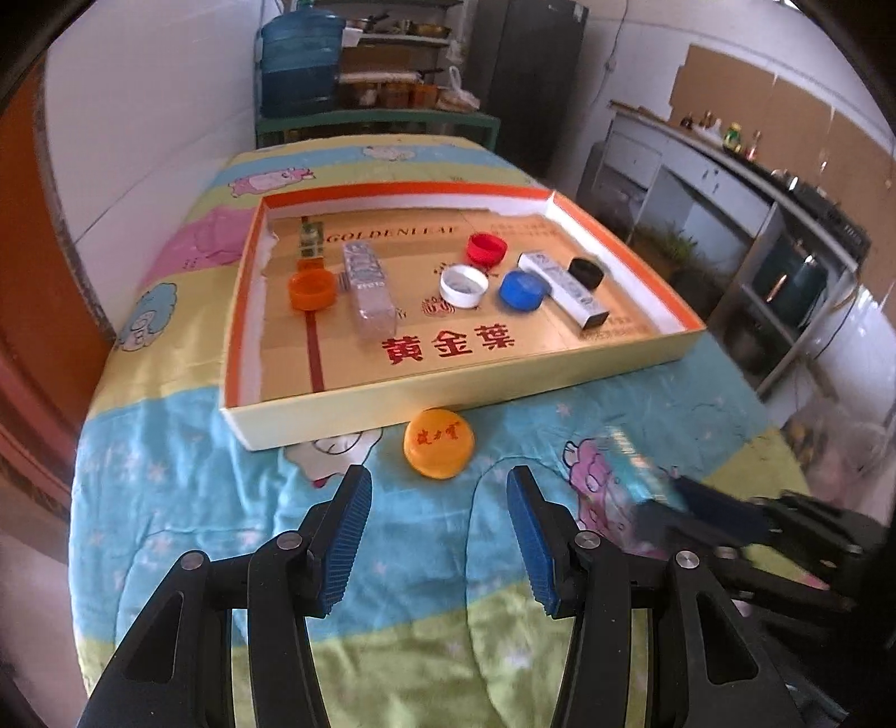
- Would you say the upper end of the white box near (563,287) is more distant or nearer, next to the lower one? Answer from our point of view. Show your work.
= Ends: upper (526,249); lower (599,326)
Axis, lower to upper (right, down, forward): (-0.45, -0.74, 0.51)
Result: more distant
